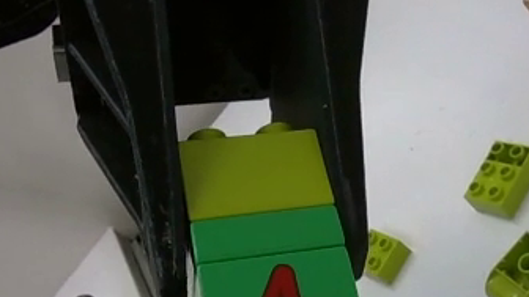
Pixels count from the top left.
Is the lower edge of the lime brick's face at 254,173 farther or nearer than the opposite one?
nearer

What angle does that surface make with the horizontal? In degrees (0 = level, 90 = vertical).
49°

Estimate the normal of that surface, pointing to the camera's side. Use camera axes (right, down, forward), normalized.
(0.12, -0.56, -0.82)

